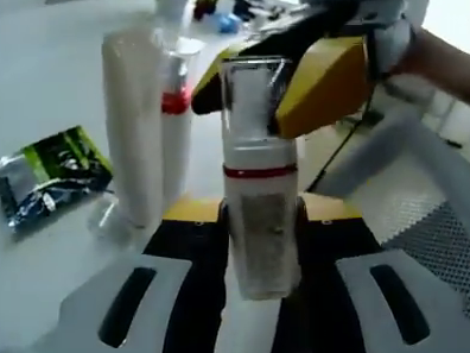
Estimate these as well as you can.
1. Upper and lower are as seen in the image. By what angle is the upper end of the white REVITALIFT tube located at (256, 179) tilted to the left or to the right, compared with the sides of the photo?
6 degrees left
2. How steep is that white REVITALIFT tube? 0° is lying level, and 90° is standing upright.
63 degrees
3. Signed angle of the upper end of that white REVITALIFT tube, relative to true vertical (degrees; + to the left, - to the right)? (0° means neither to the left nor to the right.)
24
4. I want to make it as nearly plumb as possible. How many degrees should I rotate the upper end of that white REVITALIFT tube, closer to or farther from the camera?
turn it 13 degrees closer to the camera
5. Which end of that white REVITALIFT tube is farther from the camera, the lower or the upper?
lower
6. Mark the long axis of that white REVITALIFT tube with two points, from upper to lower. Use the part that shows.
(244, 57) and (269, 298)
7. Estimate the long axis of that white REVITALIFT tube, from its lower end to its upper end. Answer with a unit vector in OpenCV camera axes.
x=-0.11, y=-0.90, z=-0.42
